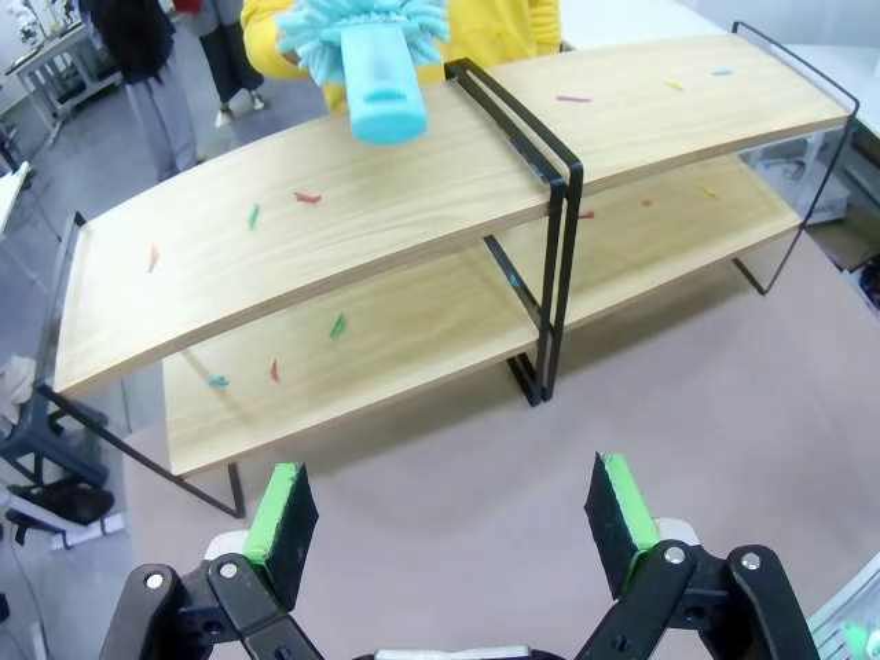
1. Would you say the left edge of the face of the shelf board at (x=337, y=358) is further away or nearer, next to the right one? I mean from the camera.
further away
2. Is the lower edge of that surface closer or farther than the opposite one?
closer
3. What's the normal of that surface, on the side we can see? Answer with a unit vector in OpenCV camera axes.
x=-0.11, y=-0.55, z=-0.83
